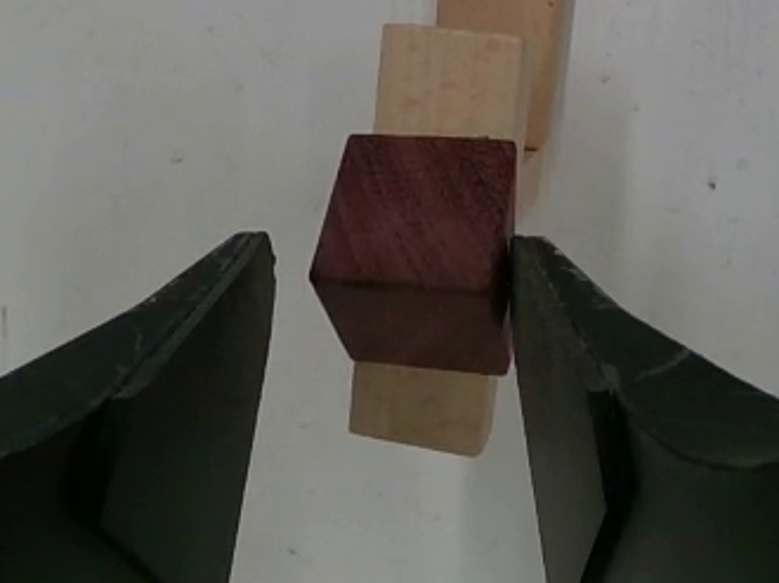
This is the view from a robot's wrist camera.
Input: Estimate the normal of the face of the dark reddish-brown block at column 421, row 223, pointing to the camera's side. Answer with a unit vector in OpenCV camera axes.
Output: x=-0.13, y=-0.41, z=-0.90
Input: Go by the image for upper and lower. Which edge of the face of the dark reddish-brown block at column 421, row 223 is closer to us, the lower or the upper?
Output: lower
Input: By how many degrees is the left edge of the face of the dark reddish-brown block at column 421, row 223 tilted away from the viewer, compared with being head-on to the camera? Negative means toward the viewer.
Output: 7
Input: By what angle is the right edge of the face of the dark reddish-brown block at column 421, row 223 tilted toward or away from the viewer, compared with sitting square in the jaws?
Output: toward by 5 degrees
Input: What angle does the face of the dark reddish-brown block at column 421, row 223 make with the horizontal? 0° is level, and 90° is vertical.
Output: 41 degrees
